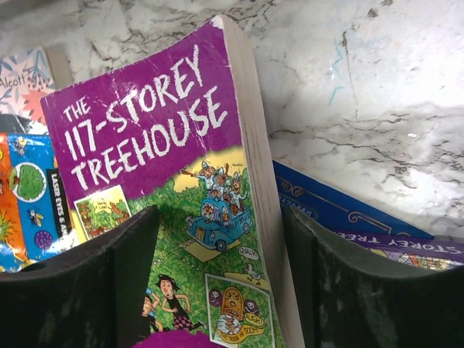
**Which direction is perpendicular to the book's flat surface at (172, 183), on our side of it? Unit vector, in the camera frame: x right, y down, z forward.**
(-0.45, 0.16, -0.88)

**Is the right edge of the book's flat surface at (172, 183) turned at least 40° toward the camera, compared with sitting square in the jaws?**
No.

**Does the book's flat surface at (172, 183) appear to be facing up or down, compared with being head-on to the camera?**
Down.

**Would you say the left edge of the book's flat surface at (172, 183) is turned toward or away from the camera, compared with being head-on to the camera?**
Away from the camera.

